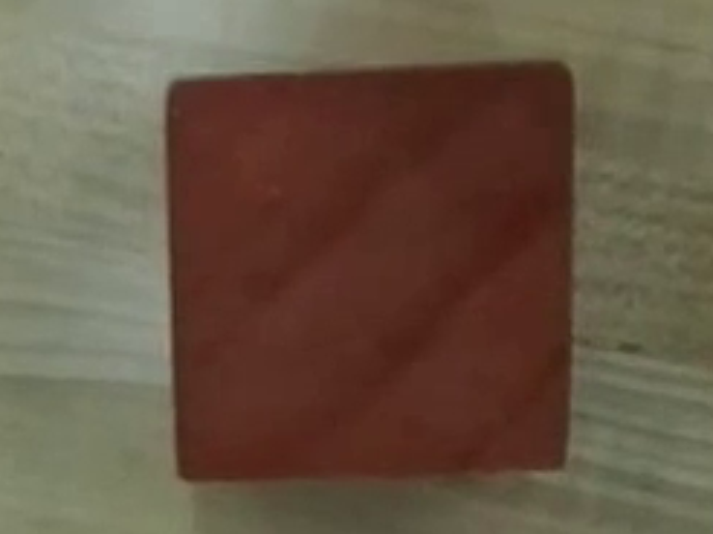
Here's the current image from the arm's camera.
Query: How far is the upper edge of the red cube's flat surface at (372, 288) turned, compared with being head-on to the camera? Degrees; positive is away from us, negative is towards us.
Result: -5
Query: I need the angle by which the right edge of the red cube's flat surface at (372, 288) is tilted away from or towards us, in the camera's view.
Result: 3 deg away from us
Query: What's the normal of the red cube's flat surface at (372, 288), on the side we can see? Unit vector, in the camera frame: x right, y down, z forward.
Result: (0.05, 0.08, -1.00)
